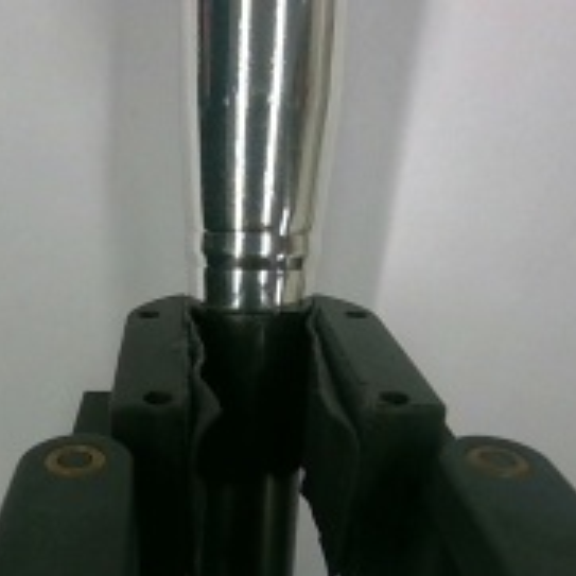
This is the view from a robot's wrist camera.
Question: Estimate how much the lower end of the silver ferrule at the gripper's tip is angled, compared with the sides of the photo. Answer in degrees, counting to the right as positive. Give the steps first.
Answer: Ends: lower (x=246, y=310); upper (x=266, y=0)
Result: -4

